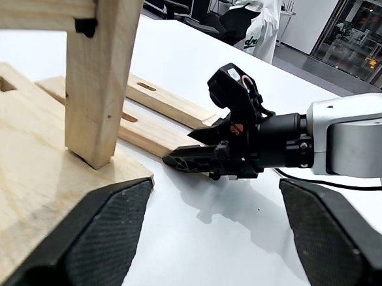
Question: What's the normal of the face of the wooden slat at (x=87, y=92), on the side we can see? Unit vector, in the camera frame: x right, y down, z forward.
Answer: x=-0.45, y=0.38, z=-0.80

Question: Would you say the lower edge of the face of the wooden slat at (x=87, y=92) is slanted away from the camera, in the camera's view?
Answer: Yes.

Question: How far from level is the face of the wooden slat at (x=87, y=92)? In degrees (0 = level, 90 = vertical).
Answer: 84 degrees.

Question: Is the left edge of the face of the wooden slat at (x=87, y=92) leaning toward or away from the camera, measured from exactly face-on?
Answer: Away from the camera.

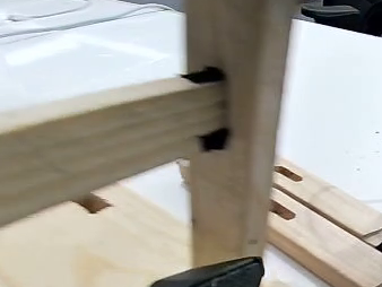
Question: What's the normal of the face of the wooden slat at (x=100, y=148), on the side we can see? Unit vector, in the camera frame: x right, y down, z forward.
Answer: x=0.57, y=0.28, z=-0.77

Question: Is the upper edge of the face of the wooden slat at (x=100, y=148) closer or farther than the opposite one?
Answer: Closer.

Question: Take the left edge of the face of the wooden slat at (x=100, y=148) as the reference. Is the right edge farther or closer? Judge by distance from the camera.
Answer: Farther.

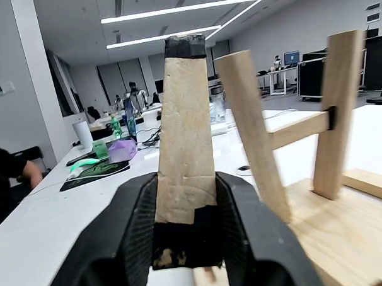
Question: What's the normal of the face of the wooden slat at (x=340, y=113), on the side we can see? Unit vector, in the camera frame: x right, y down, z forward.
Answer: x=-0.86, y=0.11, z=-0.50

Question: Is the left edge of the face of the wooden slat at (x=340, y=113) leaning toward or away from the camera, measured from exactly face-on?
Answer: Away from the camera.

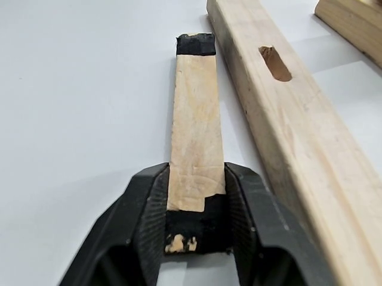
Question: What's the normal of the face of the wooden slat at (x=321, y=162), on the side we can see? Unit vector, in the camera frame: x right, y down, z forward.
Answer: x=0.00, y=-0.57, z=-0.82

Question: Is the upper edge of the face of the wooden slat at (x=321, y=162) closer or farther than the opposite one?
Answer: Farther.

